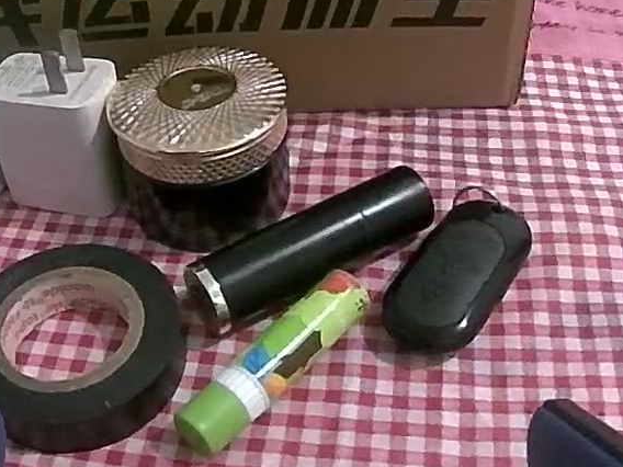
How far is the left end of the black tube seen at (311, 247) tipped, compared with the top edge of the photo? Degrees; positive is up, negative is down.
-29
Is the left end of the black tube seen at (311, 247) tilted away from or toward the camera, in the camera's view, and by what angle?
toward the camera by 21 deg
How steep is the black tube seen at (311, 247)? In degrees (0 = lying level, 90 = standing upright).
2 deg
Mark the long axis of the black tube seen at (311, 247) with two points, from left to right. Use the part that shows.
(196, 309) and (426, 184)
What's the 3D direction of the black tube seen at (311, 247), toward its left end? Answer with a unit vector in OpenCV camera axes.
[-0.82, 0.44, -0.36]
